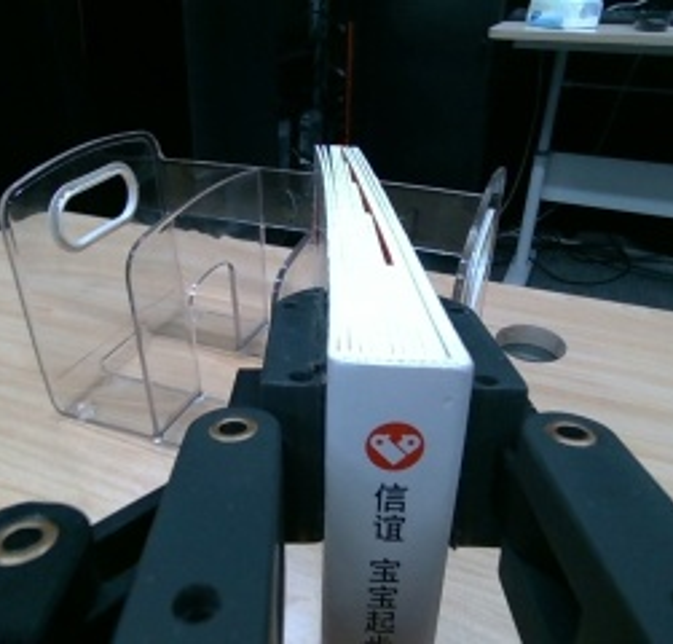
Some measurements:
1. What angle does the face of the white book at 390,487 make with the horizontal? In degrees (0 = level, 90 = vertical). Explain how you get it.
Normal (right, down, forward): x=0.05, y=0.37, z=-0.93
Up: x=-0.01, y=-0.85, z=-0.53
Result: 80°.
